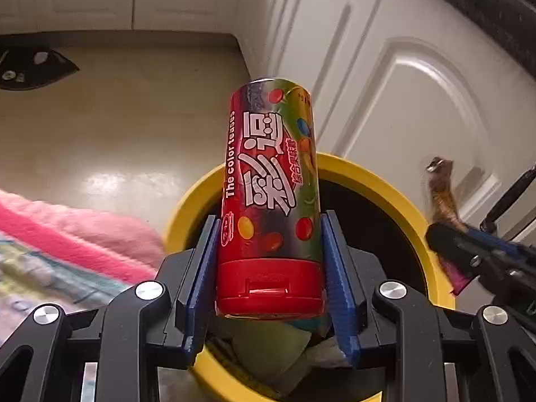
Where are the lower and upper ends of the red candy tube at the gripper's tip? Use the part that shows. (267,318) and (273,79)
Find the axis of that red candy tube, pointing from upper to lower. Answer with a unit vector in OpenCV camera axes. [-0.03, 0.91, -0.41]
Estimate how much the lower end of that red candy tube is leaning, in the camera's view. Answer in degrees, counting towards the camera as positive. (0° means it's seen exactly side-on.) 28
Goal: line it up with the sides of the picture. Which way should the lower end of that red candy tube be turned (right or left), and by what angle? Turn it 2° right
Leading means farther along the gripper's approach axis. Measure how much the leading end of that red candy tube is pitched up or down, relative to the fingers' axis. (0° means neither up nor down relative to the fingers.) 41° up
